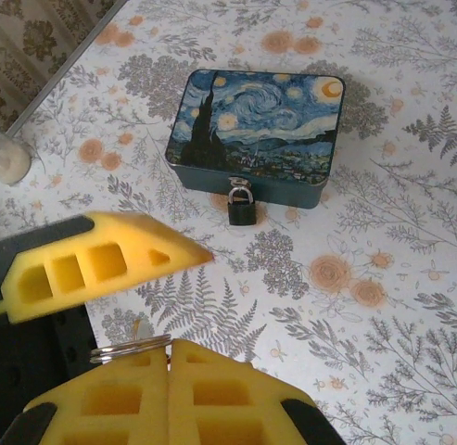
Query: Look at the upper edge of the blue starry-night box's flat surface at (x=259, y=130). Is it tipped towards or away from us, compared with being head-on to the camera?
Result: away
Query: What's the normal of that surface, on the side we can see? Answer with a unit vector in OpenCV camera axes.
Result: x=-0.12, y=-0.30, z=-0.95
